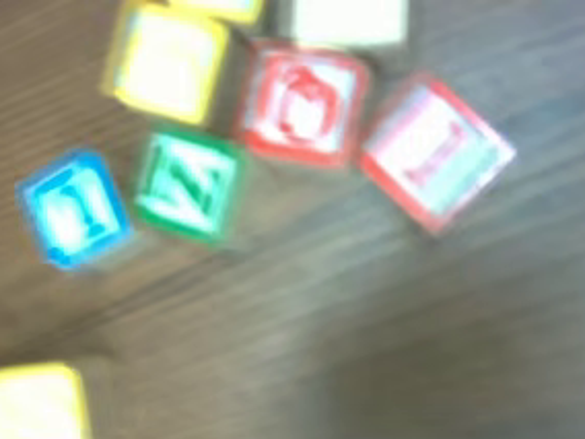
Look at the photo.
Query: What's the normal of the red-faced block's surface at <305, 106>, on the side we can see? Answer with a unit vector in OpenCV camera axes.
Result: x=-0.23, y=-0.06, z=-0.97
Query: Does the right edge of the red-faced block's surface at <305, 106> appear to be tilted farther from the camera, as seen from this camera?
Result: no
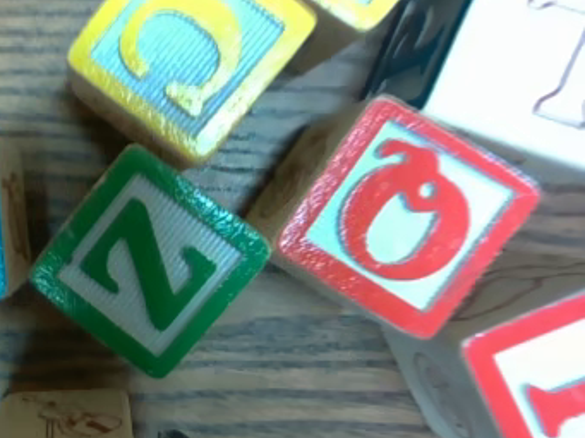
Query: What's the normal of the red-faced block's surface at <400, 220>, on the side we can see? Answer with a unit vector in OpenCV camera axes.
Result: x=0.29, y=0.04, z=-0.96
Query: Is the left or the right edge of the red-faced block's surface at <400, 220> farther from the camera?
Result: right
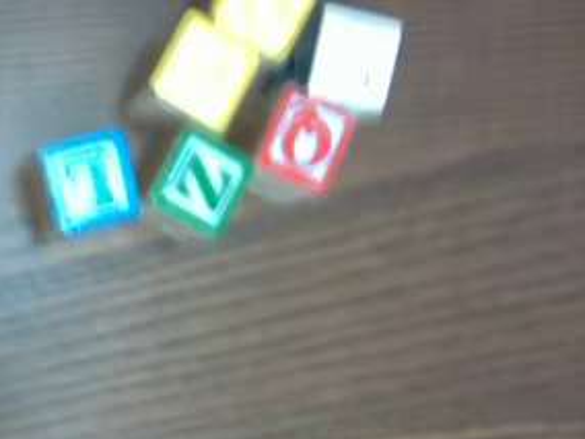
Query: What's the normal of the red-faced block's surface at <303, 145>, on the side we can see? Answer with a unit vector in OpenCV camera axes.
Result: x=0.54, y=-0.06, z=-0.84
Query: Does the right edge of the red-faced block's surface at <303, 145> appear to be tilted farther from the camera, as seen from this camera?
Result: yes
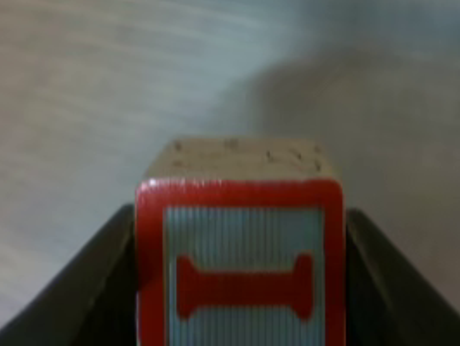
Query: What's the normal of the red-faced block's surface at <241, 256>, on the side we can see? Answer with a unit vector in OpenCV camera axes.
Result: x=-0.03, y=0.25, z=-0.97
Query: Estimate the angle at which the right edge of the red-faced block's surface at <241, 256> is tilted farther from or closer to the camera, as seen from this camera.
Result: 0 deg
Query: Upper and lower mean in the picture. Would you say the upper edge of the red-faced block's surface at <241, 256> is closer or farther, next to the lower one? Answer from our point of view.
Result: closer
